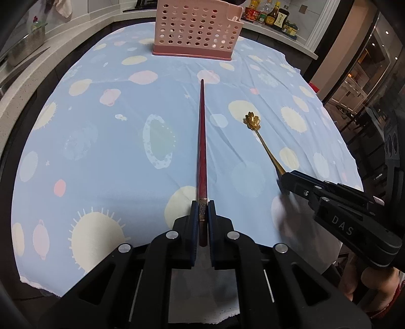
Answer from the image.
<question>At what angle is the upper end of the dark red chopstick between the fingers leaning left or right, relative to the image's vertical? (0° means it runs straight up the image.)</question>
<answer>0°</answer>
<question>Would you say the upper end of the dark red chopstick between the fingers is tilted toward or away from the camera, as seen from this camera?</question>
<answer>away</answer>
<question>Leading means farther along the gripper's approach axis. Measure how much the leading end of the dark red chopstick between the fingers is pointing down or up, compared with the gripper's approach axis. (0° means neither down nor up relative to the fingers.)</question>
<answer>44° up</answer>
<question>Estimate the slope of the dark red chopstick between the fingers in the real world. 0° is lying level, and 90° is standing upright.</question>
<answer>3°</answer>
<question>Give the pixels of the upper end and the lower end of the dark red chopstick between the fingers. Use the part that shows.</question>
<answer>(x=201, y=79) and (x=203, y=246)</answer>
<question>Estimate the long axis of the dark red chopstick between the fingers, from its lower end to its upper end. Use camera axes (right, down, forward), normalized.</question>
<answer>[-0.01, -0.86, 0.51]</answer>
